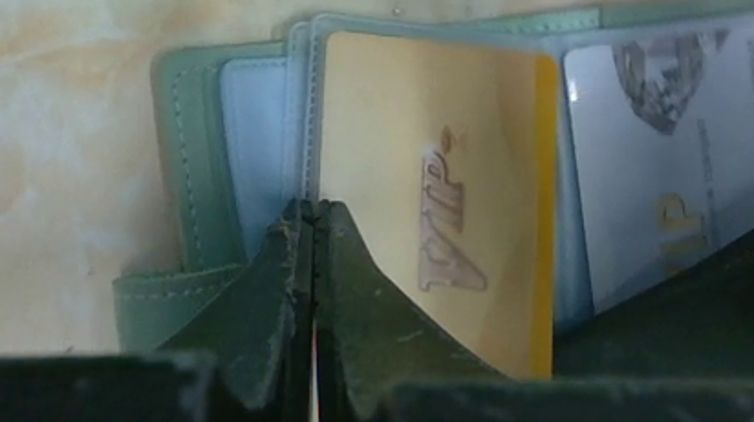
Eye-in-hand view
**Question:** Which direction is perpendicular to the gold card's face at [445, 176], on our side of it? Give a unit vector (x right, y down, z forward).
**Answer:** [0.37, 0.04, -0.93]

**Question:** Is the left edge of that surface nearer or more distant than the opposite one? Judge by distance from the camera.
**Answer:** nearer

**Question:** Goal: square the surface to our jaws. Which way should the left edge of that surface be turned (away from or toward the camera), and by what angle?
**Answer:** turn it 17° away from the camera

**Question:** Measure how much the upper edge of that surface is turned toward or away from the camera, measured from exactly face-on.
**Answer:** 0°

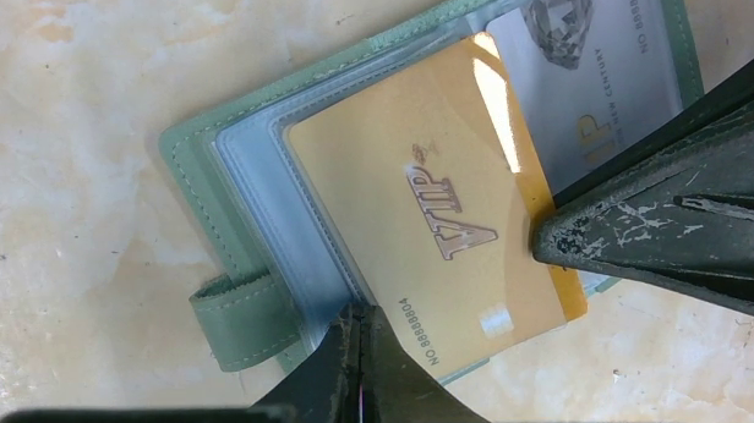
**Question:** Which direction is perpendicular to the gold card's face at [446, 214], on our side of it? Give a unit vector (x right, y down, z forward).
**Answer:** [0.10, 0.18, -0.98]

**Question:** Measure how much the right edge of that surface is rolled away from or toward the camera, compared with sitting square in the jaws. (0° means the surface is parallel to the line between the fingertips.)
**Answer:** 4° away

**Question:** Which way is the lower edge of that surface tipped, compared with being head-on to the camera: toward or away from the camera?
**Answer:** away

